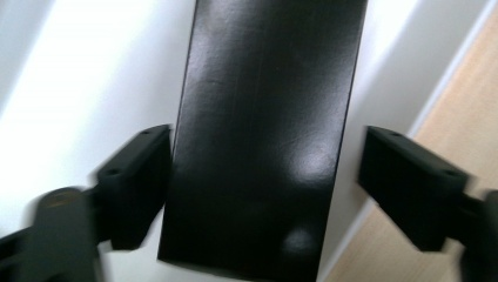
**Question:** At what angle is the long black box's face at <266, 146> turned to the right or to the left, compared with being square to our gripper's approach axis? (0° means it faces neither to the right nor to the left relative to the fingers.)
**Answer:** 4 deg left.

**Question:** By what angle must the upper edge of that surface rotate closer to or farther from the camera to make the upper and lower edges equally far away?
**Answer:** Turn it 2 deg farther from the camera.

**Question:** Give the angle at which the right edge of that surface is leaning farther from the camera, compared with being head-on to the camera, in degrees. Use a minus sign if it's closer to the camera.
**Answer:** 0

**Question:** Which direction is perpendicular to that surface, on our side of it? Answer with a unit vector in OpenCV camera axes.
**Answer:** x=-0.06, y=0.02, z=-1.00

